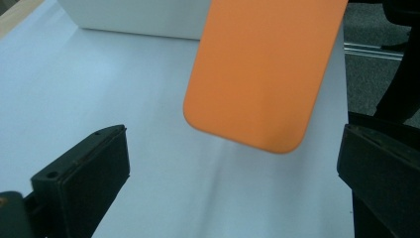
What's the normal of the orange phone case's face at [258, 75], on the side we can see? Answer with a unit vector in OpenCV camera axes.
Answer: x=-0.16, y=0.05, z=-0.99
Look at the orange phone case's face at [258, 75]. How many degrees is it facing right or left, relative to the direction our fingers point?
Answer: Left by 9 degrees.
